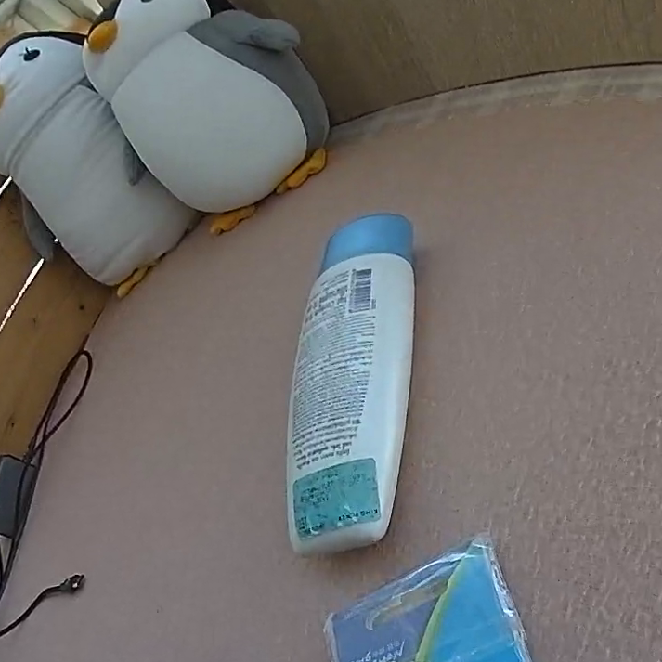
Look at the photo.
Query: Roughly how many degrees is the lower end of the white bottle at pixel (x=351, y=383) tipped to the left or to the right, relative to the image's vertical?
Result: to the left by 6°
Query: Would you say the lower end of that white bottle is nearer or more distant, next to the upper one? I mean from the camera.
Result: nearer
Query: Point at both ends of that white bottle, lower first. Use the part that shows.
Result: (x=339, y=556) and (x=374, y=212)
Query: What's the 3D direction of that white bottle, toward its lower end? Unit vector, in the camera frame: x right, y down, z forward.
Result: (-0.09, 0.79, -0.60)
